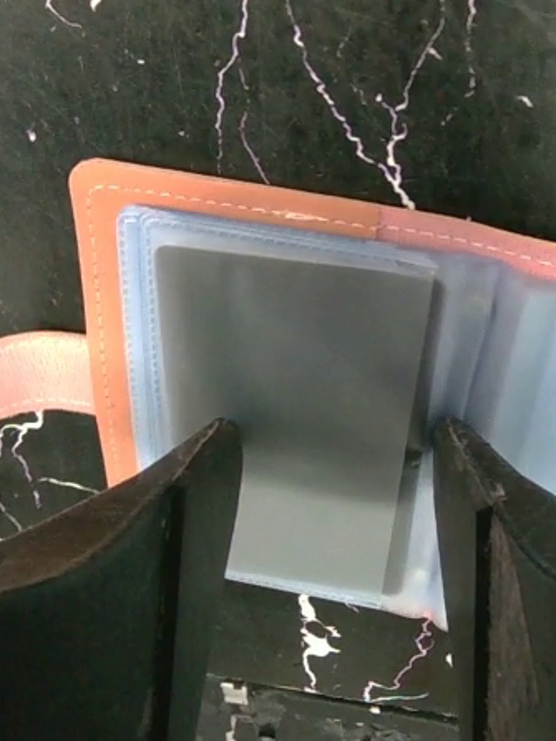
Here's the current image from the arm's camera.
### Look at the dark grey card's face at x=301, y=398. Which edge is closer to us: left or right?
right

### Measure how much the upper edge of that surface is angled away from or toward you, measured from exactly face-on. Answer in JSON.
{"direction": "toward", "degrees": 35}

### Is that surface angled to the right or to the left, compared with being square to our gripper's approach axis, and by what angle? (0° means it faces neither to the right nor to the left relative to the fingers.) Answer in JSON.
{"direction": "left", "degrees": 11}

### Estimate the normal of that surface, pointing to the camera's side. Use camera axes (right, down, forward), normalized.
(-0.26, 0.53, -0.81)

